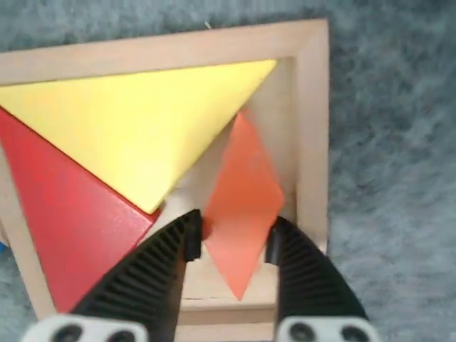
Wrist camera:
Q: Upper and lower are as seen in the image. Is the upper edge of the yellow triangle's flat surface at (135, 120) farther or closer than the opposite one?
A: closer
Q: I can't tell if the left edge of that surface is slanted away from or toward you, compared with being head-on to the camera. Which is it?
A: away
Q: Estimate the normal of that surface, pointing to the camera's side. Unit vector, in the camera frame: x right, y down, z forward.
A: x=-0.11, y=0.34, z=-0.93
